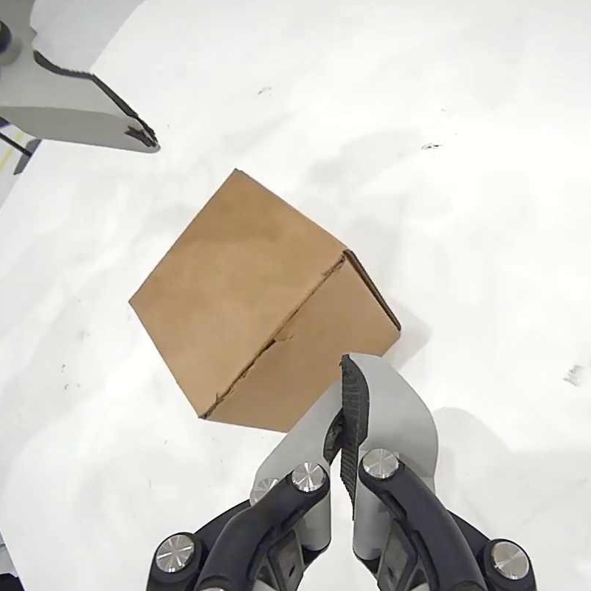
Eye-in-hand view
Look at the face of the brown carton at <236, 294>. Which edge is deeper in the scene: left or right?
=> Left.
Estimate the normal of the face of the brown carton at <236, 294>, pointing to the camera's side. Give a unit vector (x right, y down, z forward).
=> [-0.52, -0.38, -0.76]
